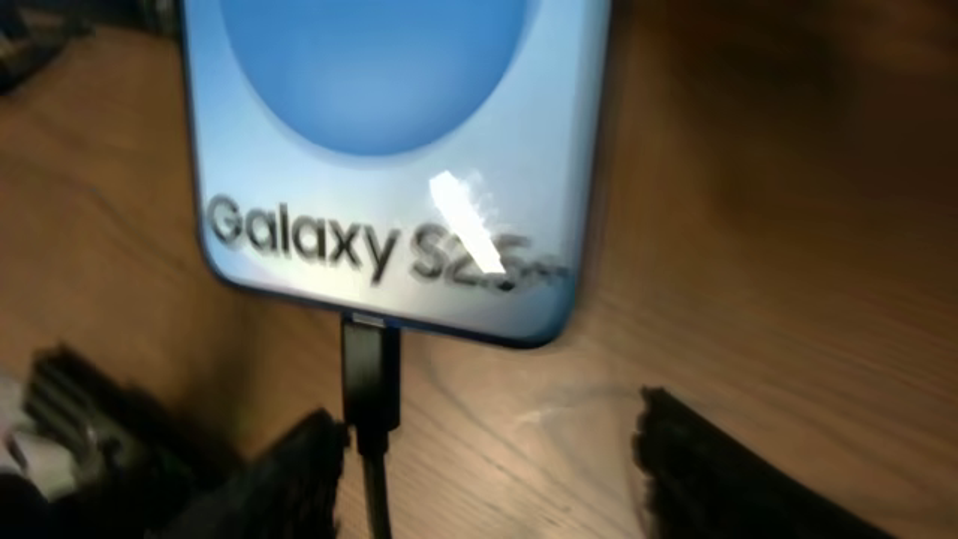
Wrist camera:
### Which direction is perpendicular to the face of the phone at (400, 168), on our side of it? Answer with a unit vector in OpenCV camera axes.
x=-0.30, y=0.19, z=-0.94

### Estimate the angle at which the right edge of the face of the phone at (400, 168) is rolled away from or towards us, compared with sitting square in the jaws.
towards by 17 degrees

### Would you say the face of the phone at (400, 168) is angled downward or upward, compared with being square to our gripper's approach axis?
up

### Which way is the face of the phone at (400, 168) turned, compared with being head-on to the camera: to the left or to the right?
left

